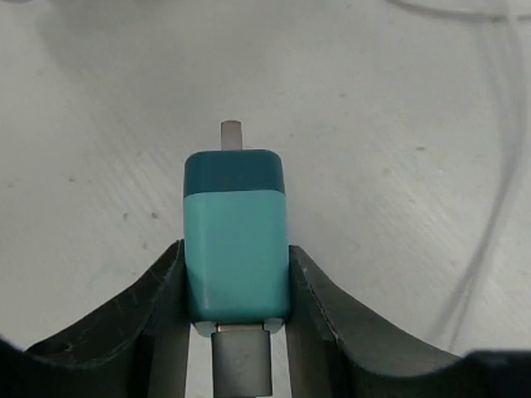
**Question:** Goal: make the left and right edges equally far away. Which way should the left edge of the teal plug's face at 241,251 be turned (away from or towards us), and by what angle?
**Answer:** turn it 1 degree away from us

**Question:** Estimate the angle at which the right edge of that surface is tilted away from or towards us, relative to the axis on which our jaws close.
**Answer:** 1 degree away from us

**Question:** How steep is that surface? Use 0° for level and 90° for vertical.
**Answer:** 19 degrees

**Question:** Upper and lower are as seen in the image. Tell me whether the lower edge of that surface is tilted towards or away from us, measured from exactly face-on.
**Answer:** towards us

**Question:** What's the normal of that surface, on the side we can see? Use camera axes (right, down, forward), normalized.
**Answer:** [0.06, -0.28, -0.96]

